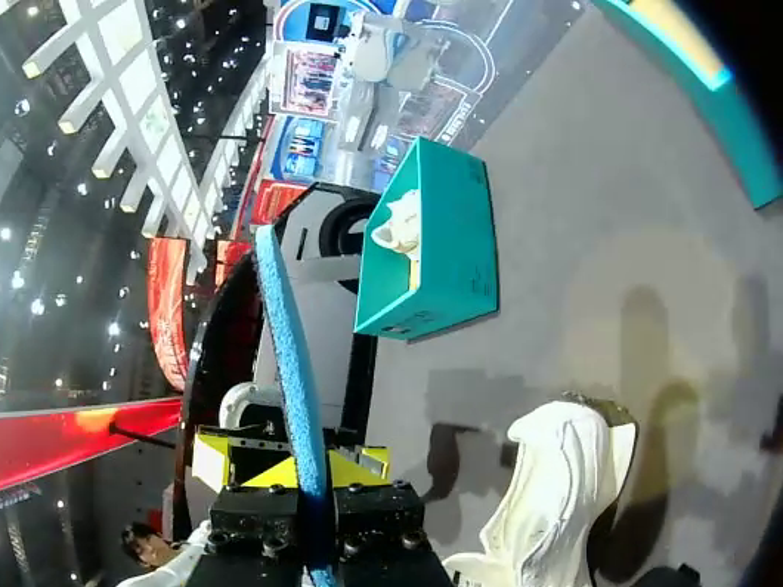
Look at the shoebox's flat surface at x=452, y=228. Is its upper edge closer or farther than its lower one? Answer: farther
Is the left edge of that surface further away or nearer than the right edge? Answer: nearer
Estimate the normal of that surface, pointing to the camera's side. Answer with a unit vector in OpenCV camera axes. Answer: [0.38, -0.27, -0.89]
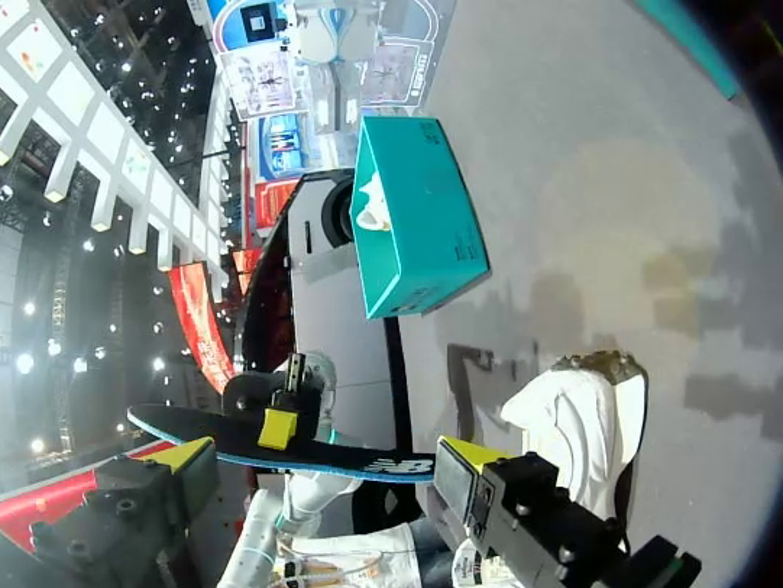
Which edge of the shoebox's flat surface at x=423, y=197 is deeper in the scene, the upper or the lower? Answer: upper
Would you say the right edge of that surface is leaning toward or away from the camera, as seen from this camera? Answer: away
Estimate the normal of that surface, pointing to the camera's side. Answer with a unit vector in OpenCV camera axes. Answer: [0.23, -0.25, -0.94]
